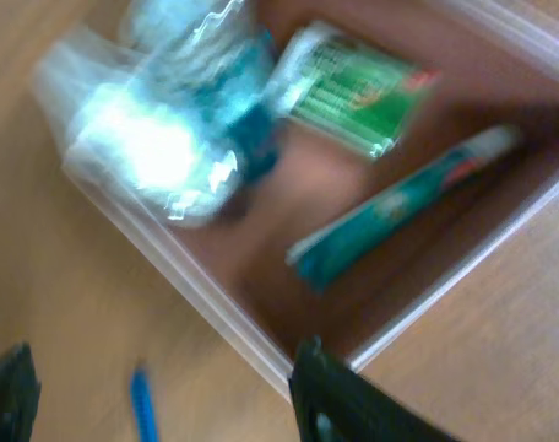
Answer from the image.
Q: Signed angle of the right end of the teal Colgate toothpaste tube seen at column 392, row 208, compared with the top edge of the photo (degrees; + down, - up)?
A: -34
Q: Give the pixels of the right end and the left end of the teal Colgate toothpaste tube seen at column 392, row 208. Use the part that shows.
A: column 514, row 127 and column 295, row 273
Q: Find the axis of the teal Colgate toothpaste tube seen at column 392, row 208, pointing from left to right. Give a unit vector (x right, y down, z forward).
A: [0.80, -0.59, -0.06]
